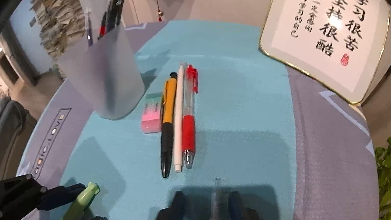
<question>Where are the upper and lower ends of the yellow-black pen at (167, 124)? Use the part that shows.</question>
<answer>(171, 72) and (166, 177)</answer>
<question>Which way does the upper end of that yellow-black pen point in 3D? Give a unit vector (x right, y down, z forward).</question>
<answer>(-0.05, -0.77, 0.63)</answer>
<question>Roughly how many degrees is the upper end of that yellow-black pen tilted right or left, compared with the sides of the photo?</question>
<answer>Right by 3 degrees.</answer>
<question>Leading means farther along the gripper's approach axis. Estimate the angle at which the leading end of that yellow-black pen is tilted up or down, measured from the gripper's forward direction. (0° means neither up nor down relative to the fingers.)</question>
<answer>Up by 52 degrees.</answer>
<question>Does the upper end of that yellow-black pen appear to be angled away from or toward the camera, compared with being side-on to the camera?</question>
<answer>Away from the camera.</answer>
